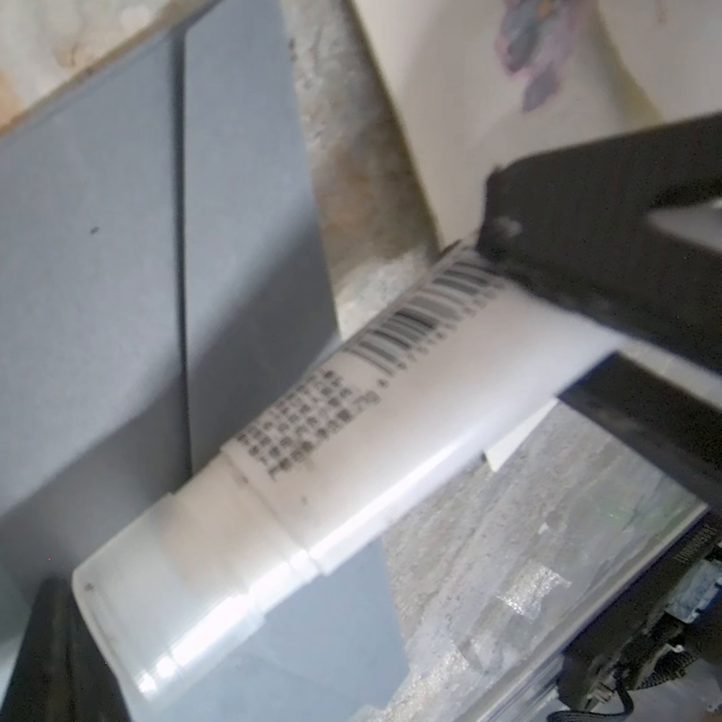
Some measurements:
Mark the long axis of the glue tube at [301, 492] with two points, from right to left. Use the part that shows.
[533, 283] and [109, 666]
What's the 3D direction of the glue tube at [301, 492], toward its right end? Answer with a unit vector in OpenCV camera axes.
x=0.67, y=-0.71, z=0.24
